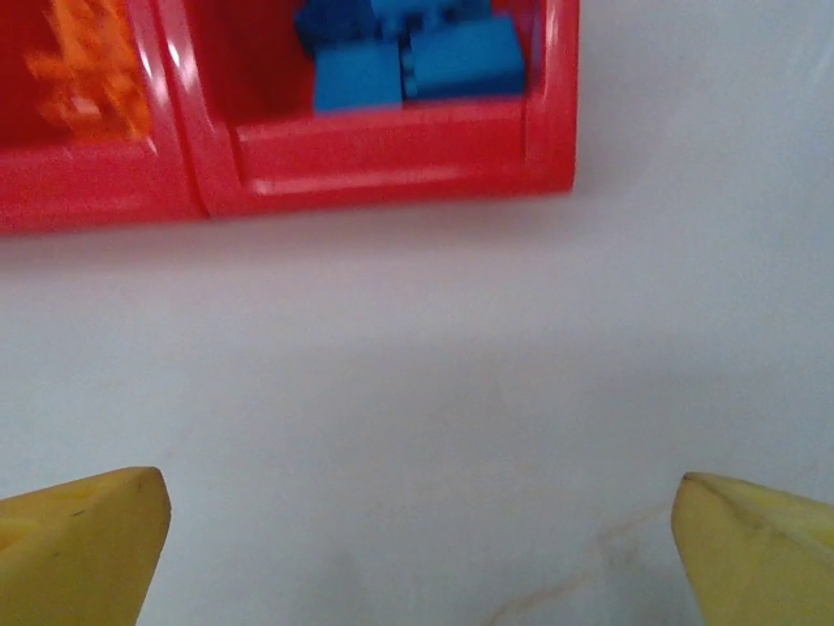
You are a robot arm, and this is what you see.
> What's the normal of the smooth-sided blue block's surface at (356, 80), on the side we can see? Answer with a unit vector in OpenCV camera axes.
[-0.14, -0.43, -0.89]
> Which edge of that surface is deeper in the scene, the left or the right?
Left.
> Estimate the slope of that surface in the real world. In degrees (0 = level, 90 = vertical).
4°.
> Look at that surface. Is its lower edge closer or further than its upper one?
Closer.
